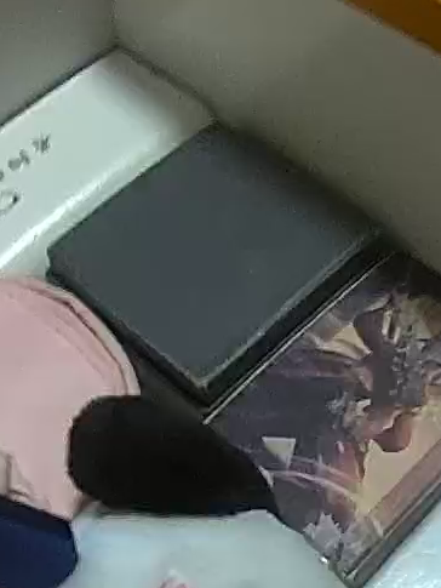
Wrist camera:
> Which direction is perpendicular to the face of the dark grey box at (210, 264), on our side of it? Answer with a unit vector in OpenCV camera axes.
[-0.08, -0.59, -0.80]
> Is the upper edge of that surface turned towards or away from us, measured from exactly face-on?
away
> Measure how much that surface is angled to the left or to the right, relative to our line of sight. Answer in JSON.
{"direction": "left", "degrees": 6}
